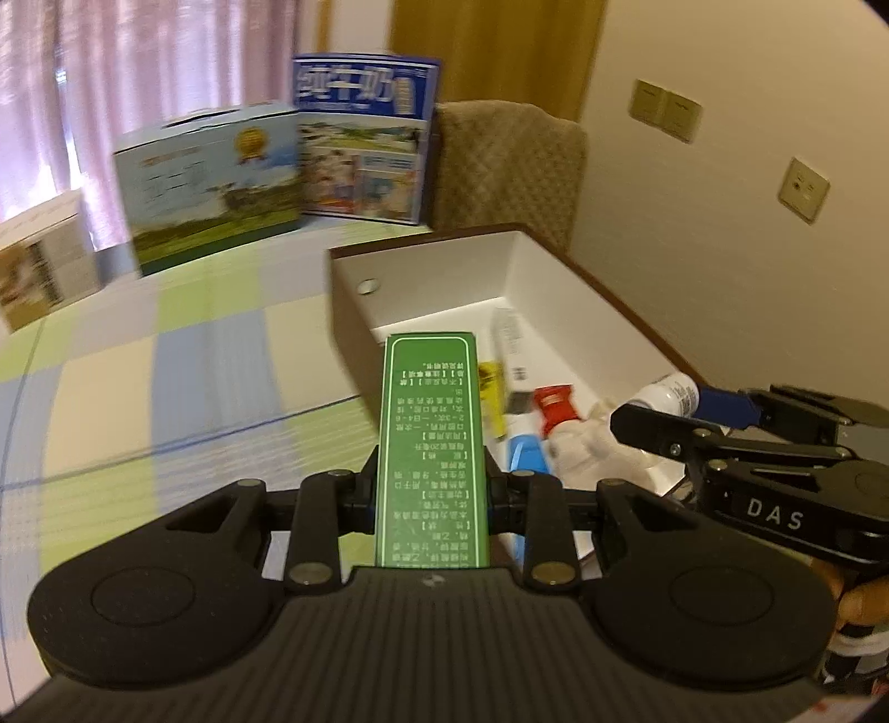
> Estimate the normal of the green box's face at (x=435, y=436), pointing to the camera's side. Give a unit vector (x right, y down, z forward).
(0.00, -0.64, -0.77)
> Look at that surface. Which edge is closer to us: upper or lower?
lower
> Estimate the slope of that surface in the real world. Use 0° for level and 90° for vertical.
9 degrees
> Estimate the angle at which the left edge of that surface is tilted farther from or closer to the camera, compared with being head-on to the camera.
farther by 1 degree
